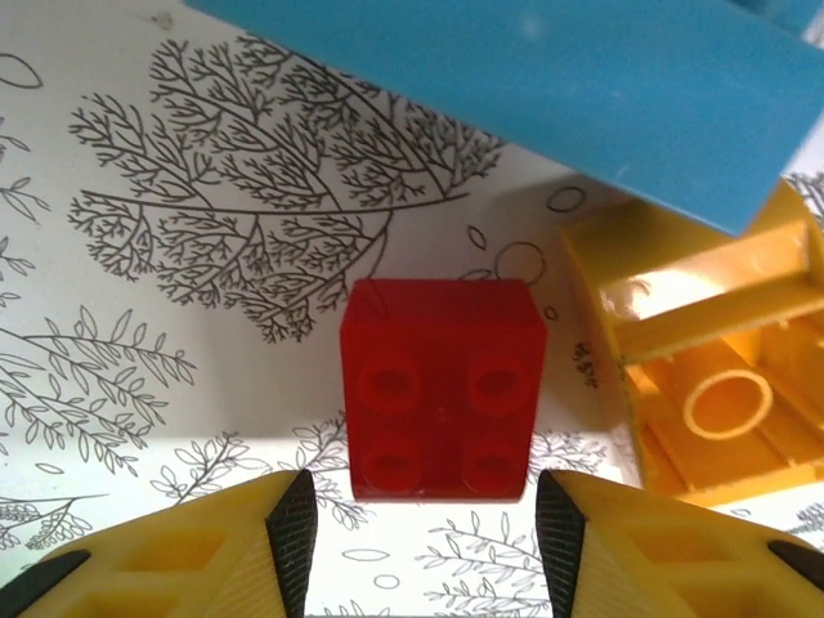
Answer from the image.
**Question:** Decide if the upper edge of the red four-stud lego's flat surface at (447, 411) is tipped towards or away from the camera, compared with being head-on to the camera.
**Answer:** towards

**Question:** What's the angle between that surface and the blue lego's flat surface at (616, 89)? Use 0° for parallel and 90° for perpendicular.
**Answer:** 3 deg

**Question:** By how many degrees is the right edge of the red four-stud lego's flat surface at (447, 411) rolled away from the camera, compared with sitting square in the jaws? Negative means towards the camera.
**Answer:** 1

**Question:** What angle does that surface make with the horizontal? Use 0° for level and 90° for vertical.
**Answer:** 1 deg

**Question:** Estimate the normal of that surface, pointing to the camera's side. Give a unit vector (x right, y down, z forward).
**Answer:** x=0.00, y=0.41, z=-0.91

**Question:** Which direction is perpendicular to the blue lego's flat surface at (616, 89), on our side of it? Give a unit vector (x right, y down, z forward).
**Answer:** x=-0.03, y=0.45, z=-0.89

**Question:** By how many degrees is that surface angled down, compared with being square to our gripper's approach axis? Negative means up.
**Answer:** 1

